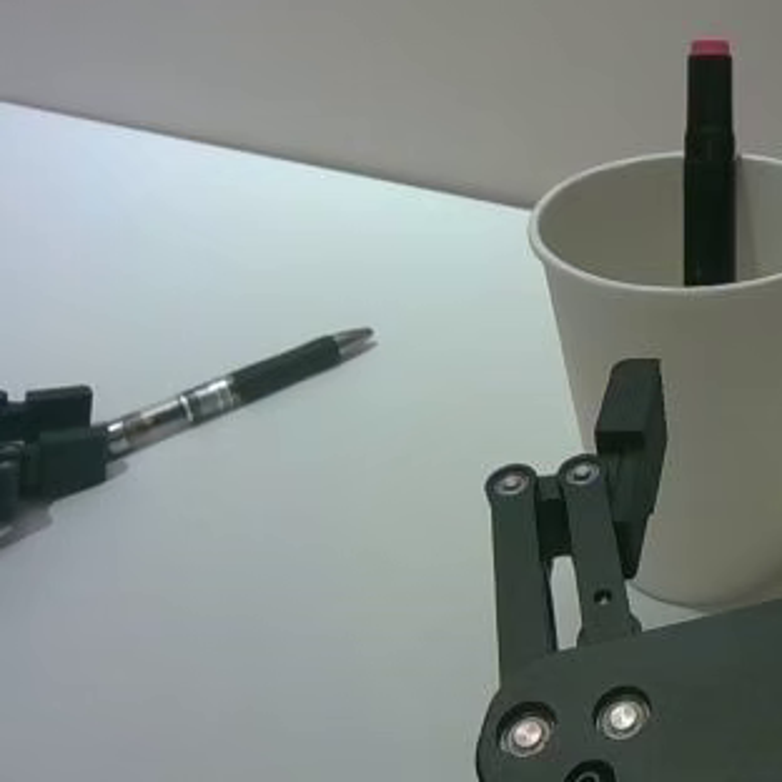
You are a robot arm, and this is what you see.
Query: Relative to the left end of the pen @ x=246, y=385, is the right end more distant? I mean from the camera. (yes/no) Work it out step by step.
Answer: Ends: right x=373, y=334; left x=101, y=443
Axis, left to right (right, down, forward): x=0.84, y=-0.38, z=0.39
Result: yes
